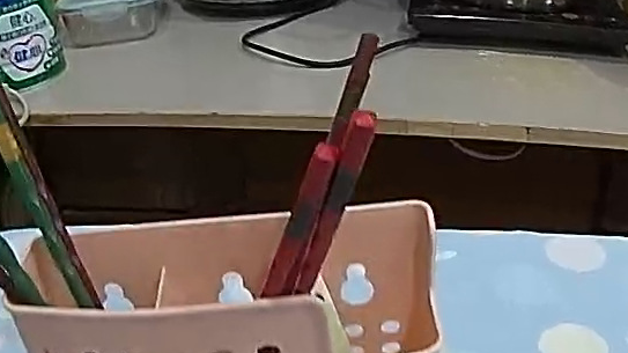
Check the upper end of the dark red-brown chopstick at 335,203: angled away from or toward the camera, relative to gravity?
toward

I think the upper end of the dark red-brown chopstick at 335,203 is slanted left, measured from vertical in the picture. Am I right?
no

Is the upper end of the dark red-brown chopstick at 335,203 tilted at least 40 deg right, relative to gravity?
no

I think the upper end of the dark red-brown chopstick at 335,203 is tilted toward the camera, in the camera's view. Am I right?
yes

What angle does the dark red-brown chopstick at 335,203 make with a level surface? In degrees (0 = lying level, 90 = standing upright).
65 deg

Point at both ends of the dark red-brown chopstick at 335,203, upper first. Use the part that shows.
369,111 and 300,295

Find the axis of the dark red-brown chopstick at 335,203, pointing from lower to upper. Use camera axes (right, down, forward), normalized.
x=0.22, y=-0.66, z=-0.72

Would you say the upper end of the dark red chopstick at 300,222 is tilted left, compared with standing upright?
no

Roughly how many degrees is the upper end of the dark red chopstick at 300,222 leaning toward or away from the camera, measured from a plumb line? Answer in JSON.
{"direction": "toward", "degrees": 19}

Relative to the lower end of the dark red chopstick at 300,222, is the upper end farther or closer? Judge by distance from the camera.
closer

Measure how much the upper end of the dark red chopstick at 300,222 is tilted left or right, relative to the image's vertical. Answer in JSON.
{"direction": "right", "degrees": 21}

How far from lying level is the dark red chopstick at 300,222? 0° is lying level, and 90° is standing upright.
65 deg

